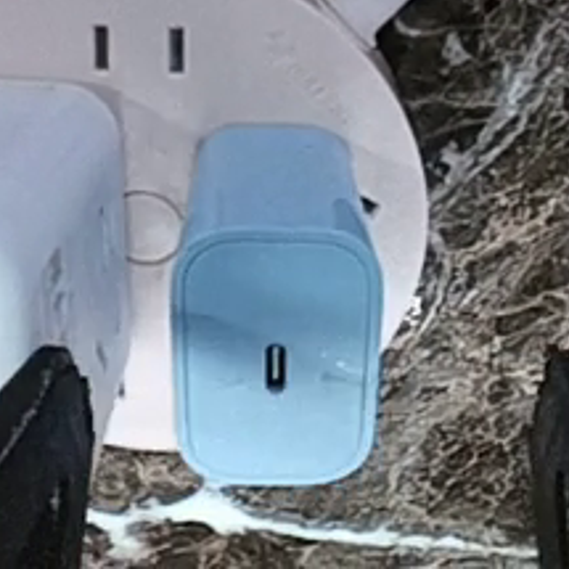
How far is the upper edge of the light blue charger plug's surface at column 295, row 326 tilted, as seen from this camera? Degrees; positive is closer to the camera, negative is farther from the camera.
31
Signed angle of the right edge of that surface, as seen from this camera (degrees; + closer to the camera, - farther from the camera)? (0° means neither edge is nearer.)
-2
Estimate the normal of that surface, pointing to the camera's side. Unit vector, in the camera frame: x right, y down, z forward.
[0.02, 0.47, -0.88]
